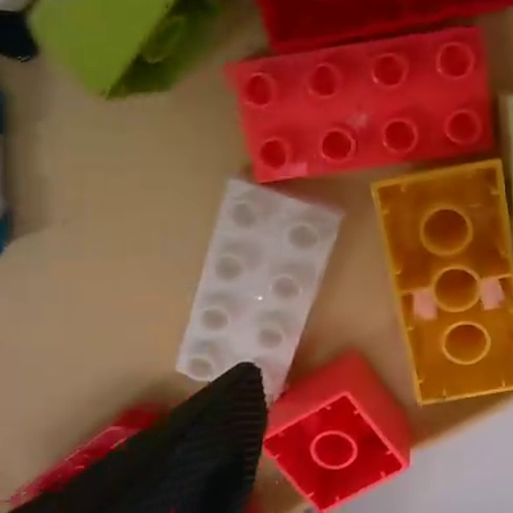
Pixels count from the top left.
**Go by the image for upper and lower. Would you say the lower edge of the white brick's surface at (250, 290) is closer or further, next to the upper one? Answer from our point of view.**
further

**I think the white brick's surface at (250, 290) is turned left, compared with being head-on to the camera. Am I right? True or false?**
true

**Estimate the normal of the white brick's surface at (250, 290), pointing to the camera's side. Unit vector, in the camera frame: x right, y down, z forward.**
[-0.38, 0.32, -0.87]

